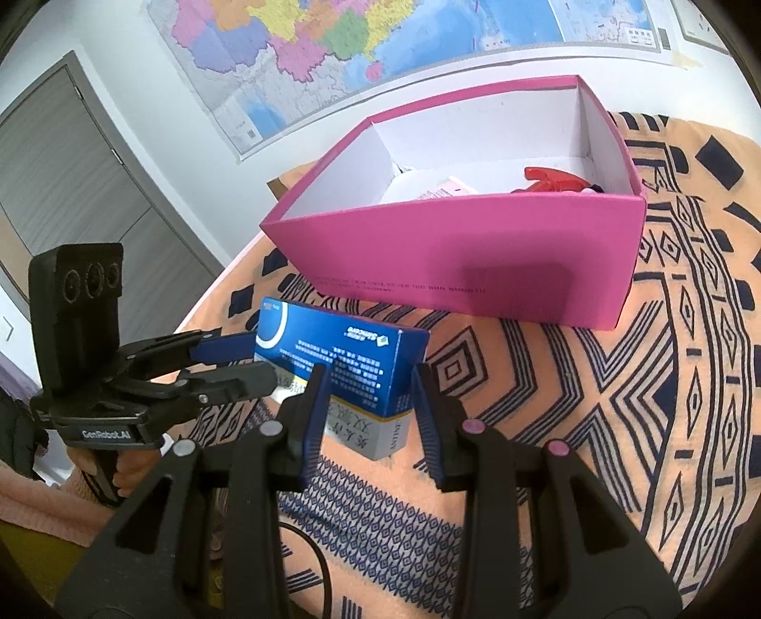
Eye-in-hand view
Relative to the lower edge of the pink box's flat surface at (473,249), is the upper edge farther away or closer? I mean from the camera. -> Closer.
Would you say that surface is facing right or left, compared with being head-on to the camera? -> Left.
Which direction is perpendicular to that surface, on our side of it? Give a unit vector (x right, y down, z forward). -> x=-0.42, y=0.81, z=-0.42
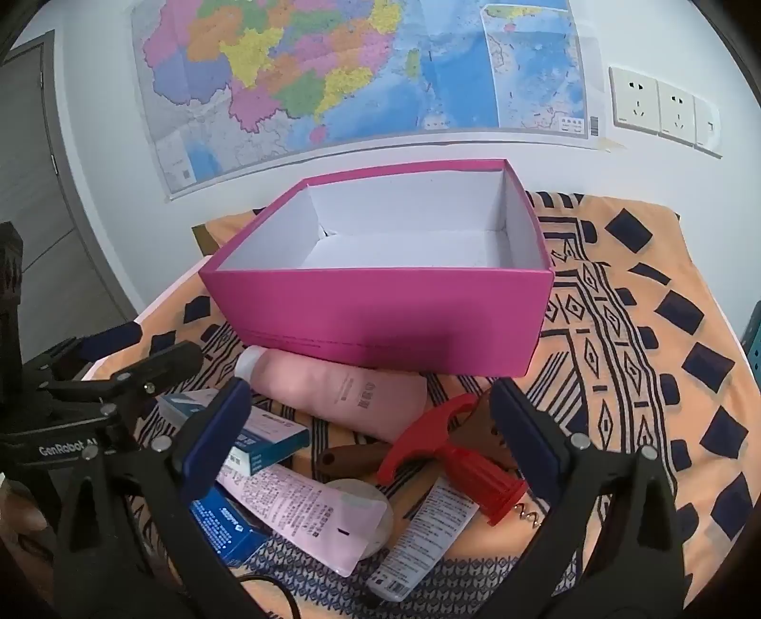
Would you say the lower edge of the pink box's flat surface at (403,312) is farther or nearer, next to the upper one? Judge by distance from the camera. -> Farther.
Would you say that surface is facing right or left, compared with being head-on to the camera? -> Left.
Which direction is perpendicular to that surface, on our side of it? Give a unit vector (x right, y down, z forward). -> x=-0.25, y=0.68, z=-0.69
